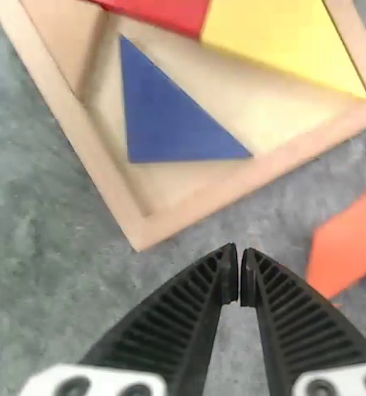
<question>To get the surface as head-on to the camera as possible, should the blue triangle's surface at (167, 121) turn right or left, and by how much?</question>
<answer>turn it 12 degrees right</answer>
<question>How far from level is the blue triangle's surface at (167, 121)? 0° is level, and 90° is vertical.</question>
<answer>2 degrees</answer>
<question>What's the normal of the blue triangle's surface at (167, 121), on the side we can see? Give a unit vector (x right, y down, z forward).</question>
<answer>(-0.16, 0.09, -0.98)</answer>
